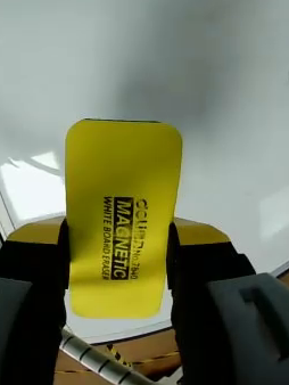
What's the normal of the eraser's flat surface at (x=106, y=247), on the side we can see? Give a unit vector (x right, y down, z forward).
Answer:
[0.10, 0.35, -0.93]
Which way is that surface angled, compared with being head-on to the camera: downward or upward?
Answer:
Down.
